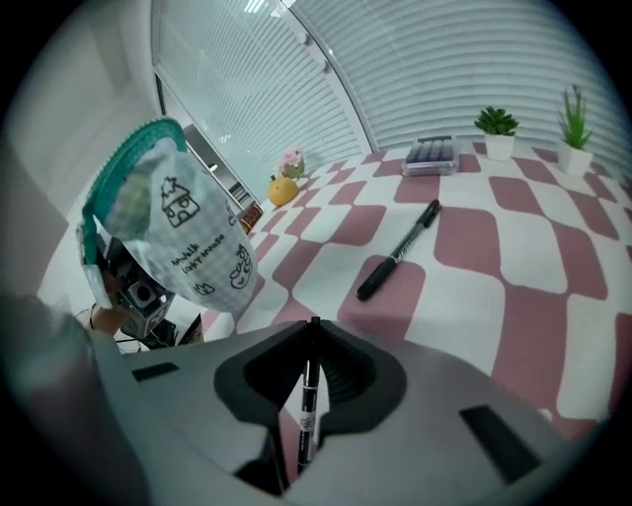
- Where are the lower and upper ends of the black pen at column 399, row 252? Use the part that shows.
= column 358, row 298 and column 438, row 200
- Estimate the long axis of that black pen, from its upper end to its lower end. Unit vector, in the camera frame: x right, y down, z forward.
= x=-0.73, y=0.68, z=-0.11
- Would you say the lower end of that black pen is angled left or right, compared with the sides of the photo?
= Left.
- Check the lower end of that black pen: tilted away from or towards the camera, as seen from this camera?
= Towards.
